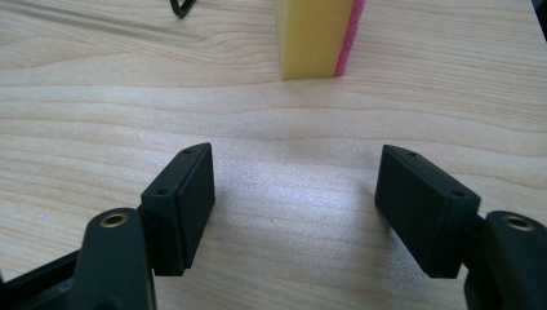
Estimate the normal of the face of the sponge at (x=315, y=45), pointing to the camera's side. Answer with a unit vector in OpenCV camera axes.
[0.04, 0.88, -0.48]
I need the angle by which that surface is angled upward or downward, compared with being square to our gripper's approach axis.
43 deg downward
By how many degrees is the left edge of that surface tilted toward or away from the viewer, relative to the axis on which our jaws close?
2 deg toward the viewer
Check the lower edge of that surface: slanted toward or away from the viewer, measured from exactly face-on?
away from the viewer
